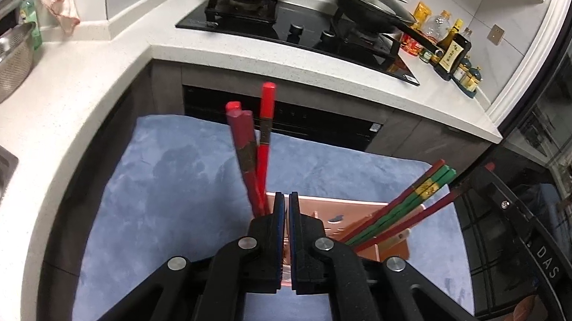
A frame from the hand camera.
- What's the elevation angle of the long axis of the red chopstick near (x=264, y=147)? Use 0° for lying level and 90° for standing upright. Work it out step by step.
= Ends: upper (x=269, y=82); lower (x=260, y=213)
Axis, lower to upper (right, down, forward): (0.10, -0.88, -0.47)
Up: (0.24, -0.56, -0.79)
Result: 62°.
